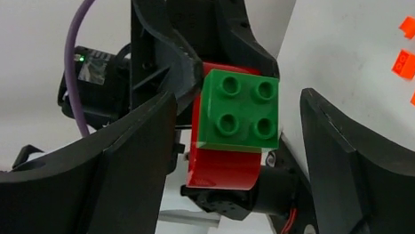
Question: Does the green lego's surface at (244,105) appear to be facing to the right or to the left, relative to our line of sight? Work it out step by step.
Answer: Normal (right, down, forward): x=0.10, y=-0.06, z=-0.99
Result: Right.

